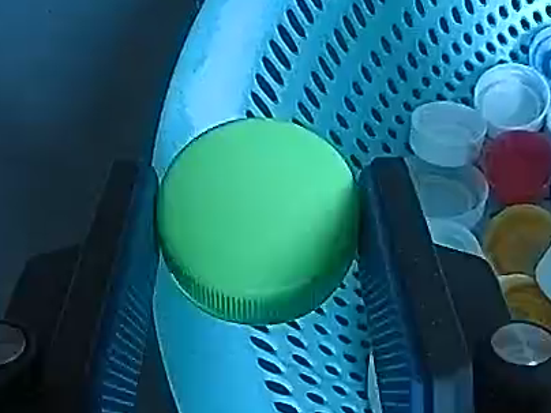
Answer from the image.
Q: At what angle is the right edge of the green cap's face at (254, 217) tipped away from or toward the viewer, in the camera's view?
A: toward by 1 deg
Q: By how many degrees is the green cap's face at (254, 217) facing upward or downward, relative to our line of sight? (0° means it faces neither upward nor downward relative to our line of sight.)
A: up by 19 deg
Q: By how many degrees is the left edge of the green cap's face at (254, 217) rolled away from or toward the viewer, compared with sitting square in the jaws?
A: away by 2 deg
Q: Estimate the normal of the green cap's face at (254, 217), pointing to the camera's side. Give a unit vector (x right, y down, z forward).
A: (0.00, -0.34, -0.94)
